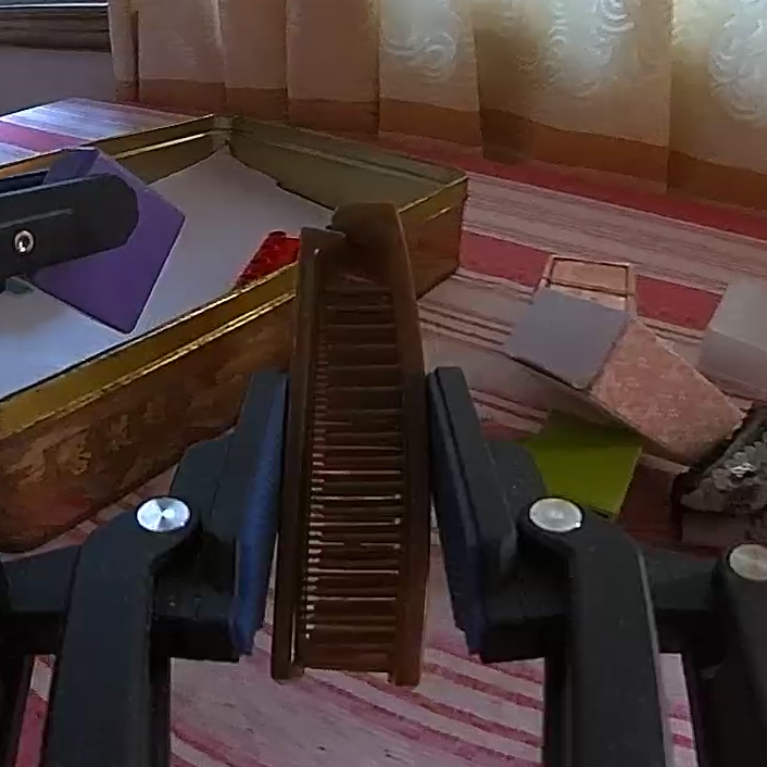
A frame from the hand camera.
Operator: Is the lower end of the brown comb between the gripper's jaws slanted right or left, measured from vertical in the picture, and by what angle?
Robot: 0°
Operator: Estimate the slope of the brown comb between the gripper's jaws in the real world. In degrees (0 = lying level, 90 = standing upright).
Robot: 21°
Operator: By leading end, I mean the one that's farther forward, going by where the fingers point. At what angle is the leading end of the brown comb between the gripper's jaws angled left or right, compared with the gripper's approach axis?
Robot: 0°
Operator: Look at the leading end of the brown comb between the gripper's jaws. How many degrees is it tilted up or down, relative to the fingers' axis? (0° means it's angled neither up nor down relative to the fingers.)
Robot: Up by 28°
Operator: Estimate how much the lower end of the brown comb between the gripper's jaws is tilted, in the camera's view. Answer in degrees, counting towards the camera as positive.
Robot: 32
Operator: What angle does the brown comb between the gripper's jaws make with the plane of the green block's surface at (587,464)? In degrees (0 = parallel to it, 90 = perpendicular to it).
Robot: 20°
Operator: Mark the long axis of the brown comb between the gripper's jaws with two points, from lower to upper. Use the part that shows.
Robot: (357,687) and (354,200)
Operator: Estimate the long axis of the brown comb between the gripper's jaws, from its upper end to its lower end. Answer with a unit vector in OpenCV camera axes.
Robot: (0.03, 0.84, -0.54)
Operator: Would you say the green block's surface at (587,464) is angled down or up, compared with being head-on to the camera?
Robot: Up
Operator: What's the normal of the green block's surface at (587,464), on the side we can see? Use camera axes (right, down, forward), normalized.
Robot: (0.05, -0.79, -0.61)
